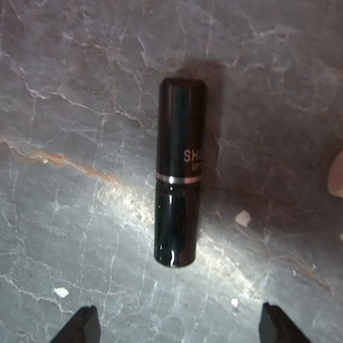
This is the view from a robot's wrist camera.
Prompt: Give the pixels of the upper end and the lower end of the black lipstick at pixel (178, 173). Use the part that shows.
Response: (185, 78) and (171, 267)

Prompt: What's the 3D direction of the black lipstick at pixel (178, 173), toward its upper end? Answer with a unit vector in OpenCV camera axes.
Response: (0.07, -0.97, -0.24)

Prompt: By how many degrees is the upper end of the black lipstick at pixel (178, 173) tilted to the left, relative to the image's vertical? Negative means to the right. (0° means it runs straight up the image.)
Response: -4

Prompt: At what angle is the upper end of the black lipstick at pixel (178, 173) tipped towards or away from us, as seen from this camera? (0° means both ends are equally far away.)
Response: 16 degrees towards

